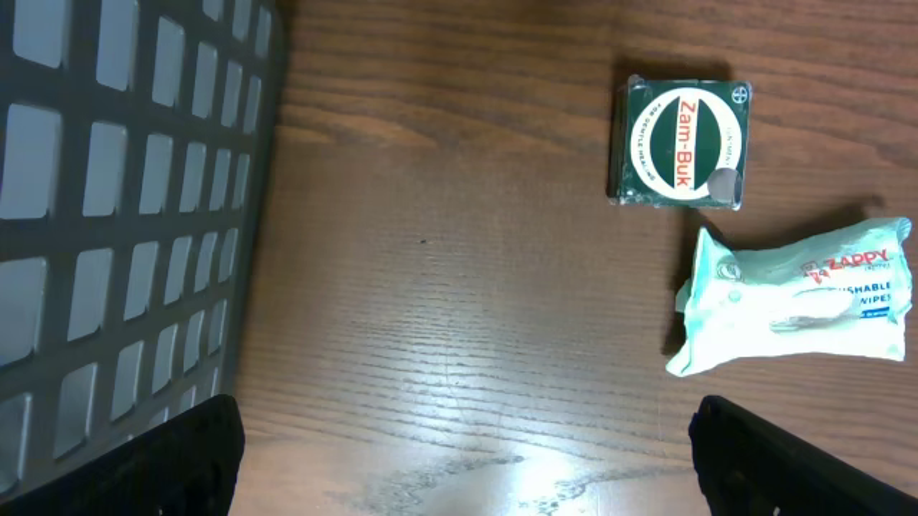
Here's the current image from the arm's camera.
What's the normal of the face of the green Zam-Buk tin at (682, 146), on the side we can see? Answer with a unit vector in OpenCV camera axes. (-0.06, 0.08, -1.00)
